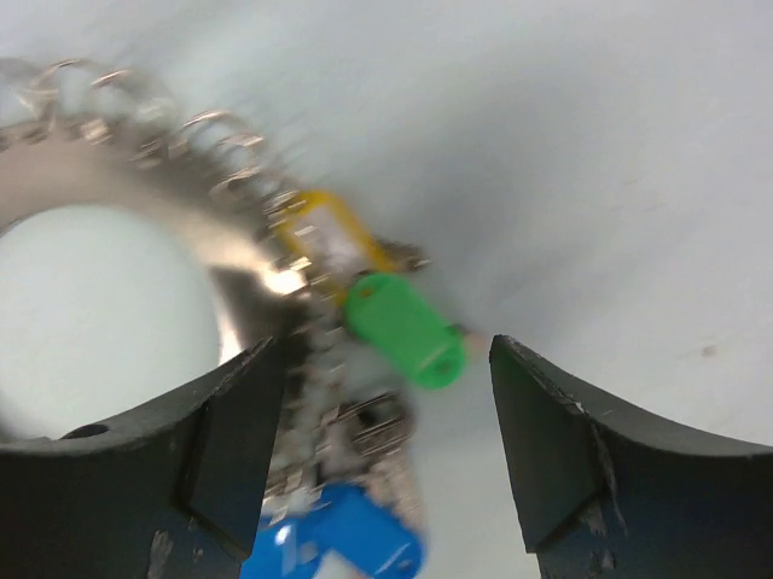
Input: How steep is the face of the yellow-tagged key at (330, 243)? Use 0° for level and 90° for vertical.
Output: 1 degree
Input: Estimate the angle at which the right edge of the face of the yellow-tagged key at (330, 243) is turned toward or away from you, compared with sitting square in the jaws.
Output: 6 degrees away
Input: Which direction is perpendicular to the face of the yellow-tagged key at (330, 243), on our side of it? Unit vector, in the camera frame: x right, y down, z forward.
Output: x=0.08, y=0.07, z=-0.99
